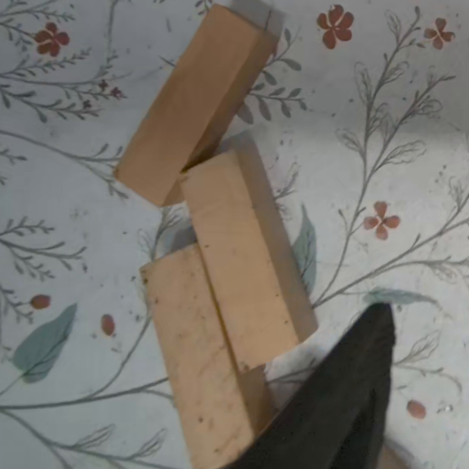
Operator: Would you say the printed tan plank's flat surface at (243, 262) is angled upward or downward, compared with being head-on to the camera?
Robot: down
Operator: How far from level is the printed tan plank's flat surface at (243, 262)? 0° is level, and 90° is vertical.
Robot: 1 degree
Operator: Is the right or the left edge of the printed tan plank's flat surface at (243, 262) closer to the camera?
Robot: right
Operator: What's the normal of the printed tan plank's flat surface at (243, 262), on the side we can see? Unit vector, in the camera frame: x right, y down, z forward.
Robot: [-0.55, 0.16, -0.82]
